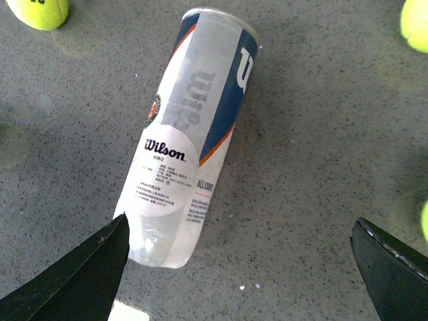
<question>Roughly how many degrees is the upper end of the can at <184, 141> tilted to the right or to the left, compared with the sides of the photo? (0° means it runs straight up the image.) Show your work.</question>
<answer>Ends: upper <226, 13>; lower <145, 265>
Result: 18° to the right</answer>
